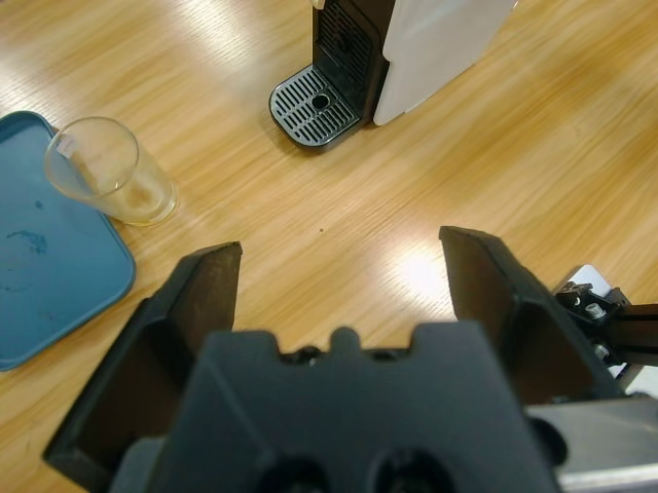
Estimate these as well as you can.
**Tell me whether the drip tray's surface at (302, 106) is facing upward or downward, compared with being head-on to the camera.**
up

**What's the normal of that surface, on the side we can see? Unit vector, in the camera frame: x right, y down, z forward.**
(0.06, -0.18, -0.98)

